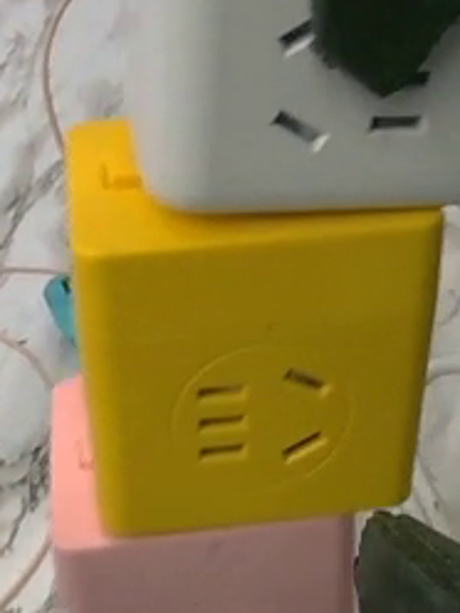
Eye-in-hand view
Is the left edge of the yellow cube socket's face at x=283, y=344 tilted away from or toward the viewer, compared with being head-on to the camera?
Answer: toward
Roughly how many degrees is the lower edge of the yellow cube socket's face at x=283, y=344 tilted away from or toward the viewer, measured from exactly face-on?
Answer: 32 degrees away
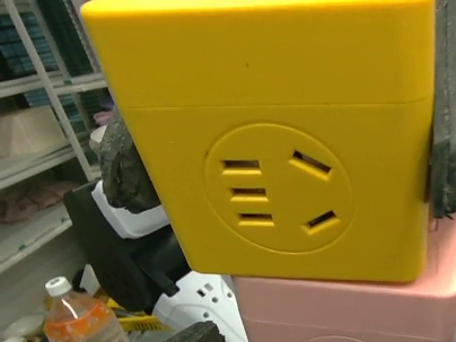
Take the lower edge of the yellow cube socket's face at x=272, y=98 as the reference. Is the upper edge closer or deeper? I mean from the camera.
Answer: closer
